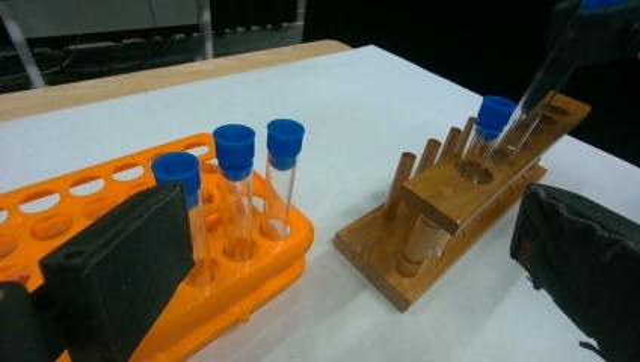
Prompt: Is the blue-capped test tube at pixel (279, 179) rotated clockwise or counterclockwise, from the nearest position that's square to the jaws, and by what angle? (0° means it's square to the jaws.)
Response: CW by 11°

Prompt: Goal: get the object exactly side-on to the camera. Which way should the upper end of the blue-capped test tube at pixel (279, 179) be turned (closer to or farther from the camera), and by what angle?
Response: turn it farther from the camera by 43°

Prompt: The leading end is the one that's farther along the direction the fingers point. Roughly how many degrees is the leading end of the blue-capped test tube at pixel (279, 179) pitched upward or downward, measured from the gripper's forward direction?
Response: down by 66°

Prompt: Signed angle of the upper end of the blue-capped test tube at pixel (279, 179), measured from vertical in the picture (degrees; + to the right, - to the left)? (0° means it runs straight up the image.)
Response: 7

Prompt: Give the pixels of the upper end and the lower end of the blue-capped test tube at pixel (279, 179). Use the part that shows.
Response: (287, 119) and (272, 240)

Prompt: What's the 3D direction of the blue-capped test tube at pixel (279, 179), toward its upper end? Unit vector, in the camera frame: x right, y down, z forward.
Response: x=0.17, y=-0.74, z=-0.65

